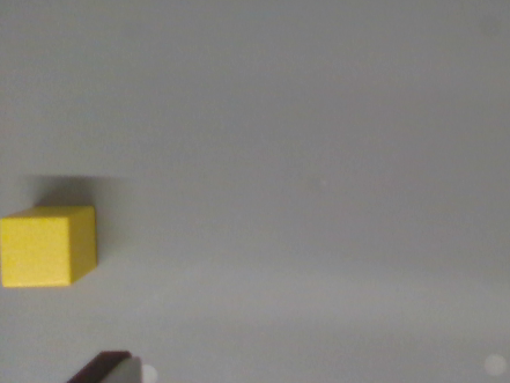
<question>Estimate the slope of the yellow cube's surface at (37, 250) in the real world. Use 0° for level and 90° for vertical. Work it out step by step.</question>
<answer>Normal (right, down, forward): x=-0.09, y=0.14, z=-0.99
Up: x=-0.15, y=0.14, z=-0.98
Result: 3°</answer>
